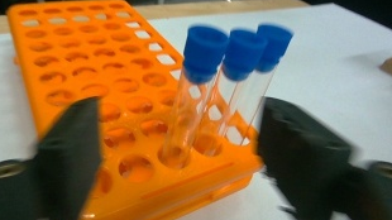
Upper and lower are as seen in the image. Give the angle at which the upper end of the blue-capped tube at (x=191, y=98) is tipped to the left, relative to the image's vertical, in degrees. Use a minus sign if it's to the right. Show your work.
Ends: upper (x=211, y=27); lower (x=171, y=167)
Result: -16
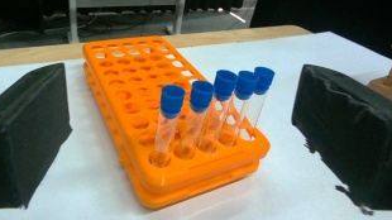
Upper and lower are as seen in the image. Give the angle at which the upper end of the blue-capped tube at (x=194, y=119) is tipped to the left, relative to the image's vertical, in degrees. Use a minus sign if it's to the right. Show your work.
Ends: upper (x=205, y=81); lower (x=183, y=159)
Result: -16
